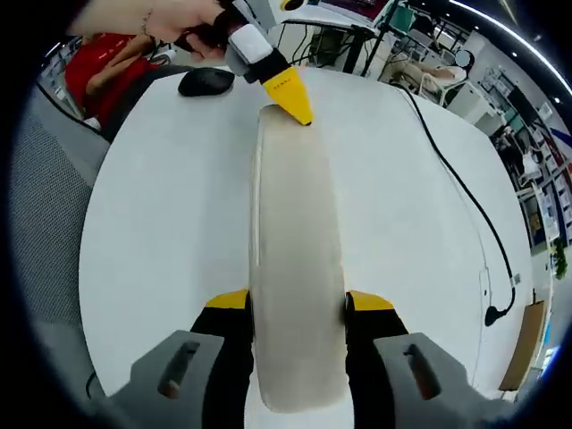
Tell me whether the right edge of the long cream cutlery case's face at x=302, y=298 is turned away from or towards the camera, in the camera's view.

away

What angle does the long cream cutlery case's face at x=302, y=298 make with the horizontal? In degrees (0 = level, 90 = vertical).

1°

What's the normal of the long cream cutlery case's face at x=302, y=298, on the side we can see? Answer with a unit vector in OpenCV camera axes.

[0.10, -0.36, -0.93]

